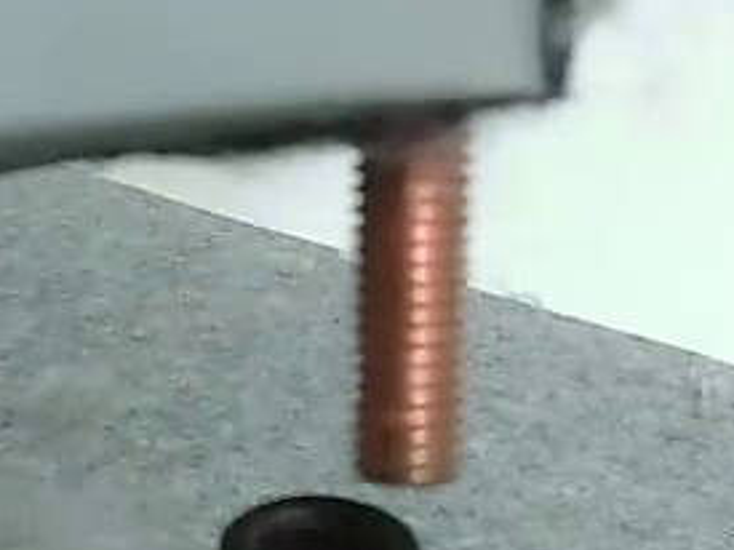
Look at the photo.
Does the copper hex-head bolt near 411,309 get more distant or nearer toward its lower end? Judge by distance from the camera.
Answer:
More distant.
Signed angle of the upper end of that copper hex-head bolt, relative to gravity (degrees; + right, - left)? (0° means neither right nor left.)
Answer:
-7
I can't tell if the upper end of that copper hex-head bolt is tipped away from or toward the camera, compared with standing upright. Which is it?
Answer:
Away.
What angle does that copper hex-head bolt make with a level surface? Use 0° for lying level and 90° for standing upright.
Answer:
75°.
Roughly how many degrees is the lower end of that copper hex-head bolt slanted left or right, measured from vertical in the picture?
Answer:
0°.
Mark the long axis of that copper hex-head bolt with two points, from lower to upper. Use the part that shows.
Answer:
412,484 and 409,127
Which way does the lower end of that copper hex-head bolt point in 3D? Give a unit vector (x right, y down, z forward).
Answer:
(0.02, 0.98, 0.18)
